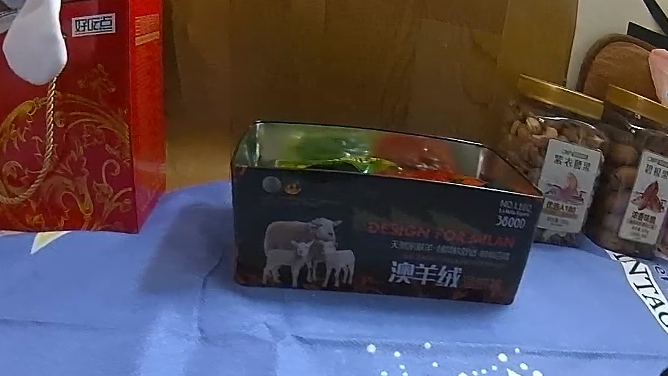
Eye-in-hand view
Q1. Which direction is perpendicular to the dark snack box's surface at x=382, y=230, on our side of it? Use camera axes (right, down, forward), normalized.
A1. [0.05, 0.34, -0.94]

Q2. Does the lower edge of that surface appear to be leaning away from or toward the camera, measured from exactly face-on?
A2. away

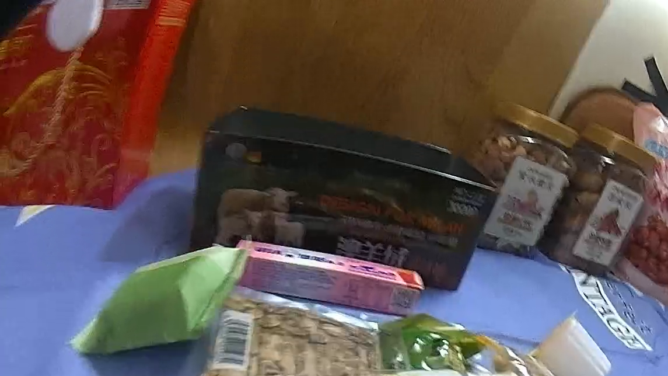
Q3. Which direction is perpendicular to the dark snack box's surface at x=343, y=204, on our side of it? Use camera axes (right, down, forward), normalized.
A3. [0.05, 0.26, -0.96]

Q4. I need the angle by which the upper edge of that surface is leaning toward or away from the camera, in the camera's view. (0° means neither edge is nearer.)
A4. 17 deg toward

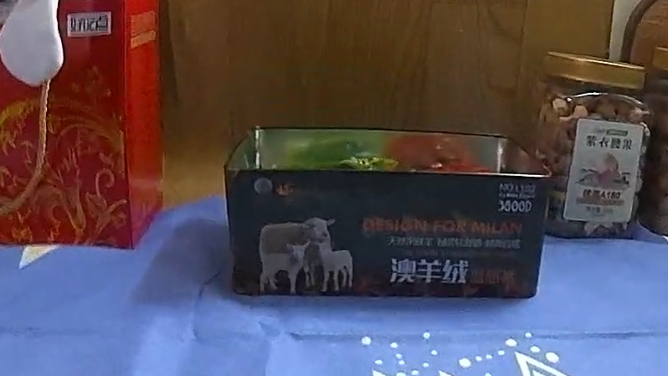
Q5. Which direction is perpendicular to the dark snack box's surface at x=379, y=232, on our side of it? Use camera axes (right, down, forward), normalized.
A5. [-0.01, 0.29, -0.96]

